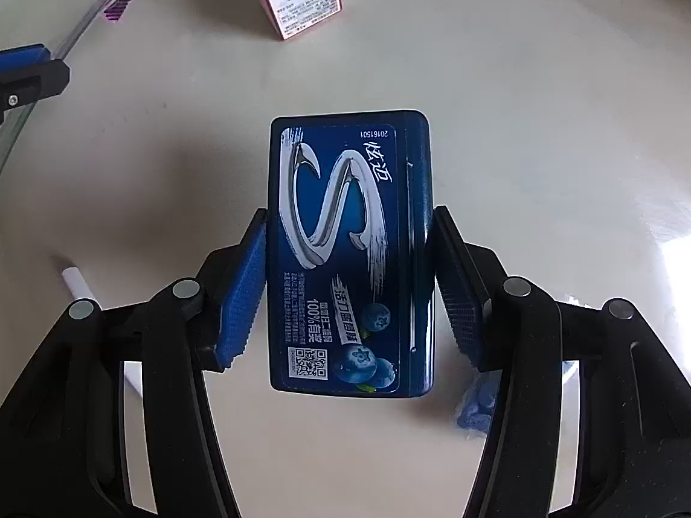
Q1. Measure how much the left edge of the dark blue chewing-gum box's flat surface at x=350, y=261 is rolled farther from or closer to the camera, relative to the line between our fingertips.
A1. Farther from the camera by 6 degrees

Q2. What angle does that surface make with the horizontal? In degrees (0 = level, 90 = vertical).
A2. 3 degrees

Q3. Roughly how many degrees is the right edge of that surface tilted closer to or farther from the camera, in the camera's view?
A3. Closer to the camera by 6 degrees

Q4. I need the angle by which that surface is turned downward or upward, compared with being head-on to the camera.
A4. Downward by 2 degrees

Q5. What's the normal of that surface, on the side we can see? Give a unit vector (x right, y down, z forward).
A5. (-0.12, 0.03, -0.99)

